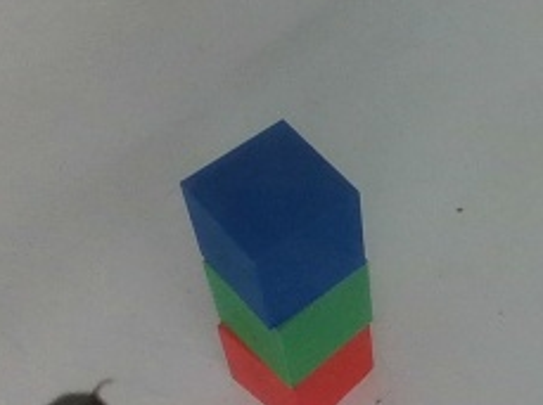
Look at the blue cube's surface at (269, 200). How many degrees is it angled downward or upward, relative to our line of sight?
34 deg upward
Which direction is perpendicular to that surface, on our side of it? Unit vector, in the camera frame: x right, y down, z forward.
x=-0.12, y=-0.55, z=-0.83
